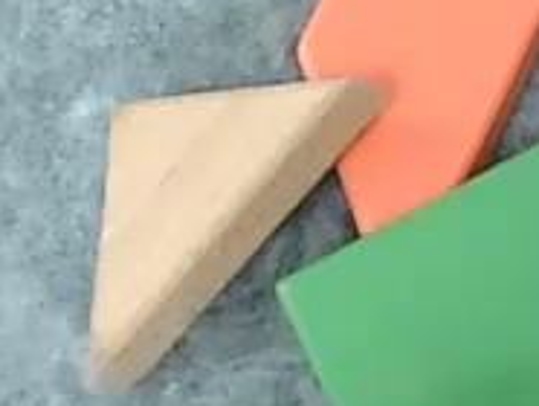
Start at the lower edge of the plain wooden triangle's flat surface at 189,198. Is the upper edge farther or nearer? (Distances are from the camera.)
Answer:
farther
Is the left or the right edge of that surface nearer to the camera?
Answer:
right
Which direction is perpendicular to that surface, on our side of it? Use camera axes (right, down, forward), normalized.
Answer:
(-0.52, -0.32, -0.79)
